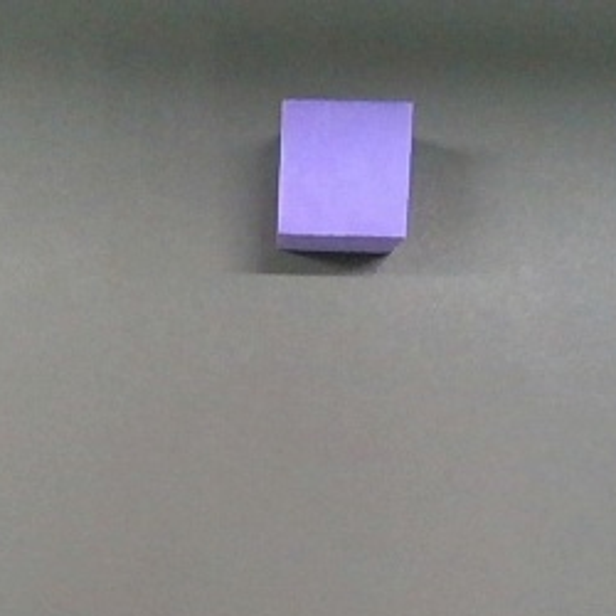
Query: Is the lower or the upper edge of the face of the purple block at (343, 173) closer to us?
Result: the lower edge
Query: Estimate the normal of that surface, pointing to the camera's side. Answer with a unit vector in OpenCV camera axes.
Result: (-0.02, -0.09, -1.00)
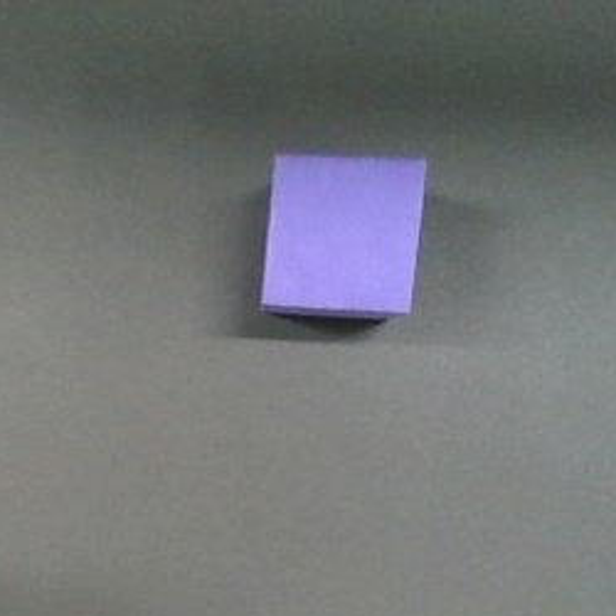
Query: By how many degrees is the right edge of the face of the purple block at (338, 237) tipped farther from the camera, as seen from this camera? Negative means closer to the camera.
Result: 3
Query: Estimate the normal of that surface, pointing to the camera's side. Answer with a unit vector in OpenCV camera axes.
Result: (0.02, -0.11, -0.99)
